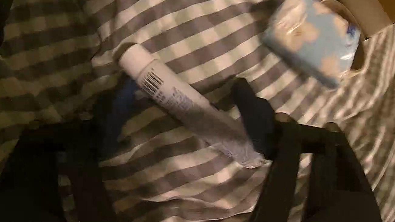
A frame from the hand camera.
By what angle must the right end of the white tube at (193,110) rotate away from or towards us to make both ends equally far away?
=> turn it 13° towards us
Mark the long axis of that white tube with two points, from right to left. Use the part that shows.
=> (263,164) and (127,49)
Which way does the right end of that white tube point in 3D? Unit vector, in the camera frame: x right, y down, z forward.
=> x=0.73, y=0.65, z=0.20
